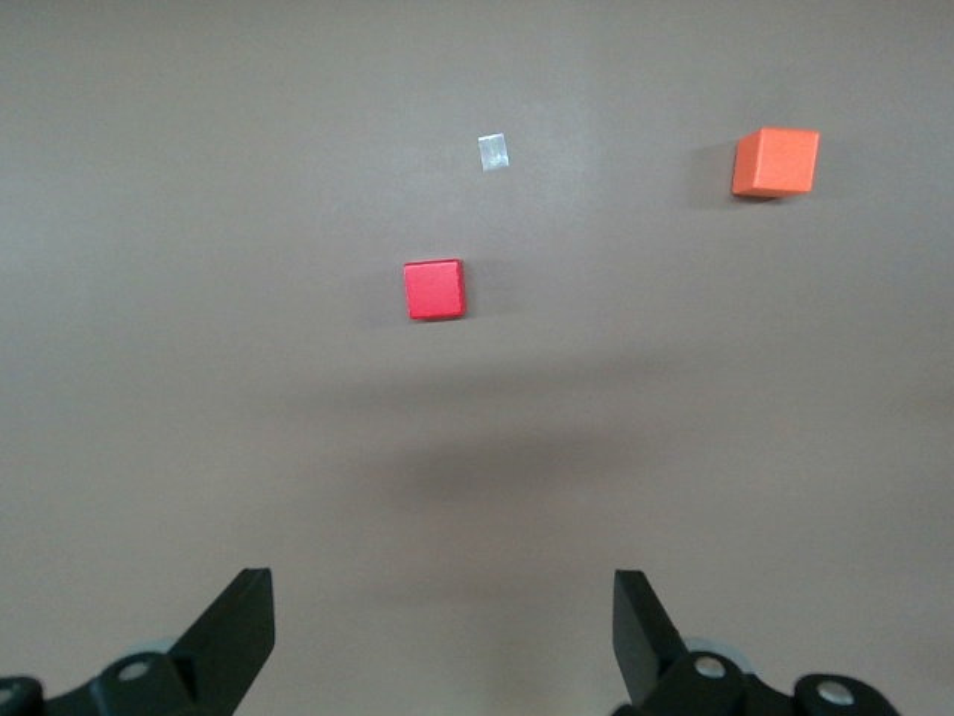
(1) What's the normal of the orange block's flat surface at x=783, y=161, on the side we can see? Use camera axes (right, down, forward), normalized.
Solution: x=-0.04, y=0.20, z=-0.98
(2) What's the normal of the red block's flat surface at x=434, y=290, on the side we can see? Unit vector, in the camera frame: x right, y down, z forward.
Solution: x=-0.05, y=0.16, z=-0.99
